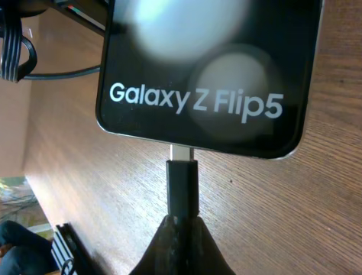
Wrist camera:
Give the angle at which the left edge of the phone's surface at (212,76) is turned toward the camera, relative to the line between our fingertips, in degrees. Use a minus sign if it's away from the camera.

-21

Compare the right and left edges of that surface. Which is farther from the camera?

left

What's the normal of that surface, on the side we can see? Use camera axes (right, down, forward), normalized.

[-0.39, 0.00, -0.92]

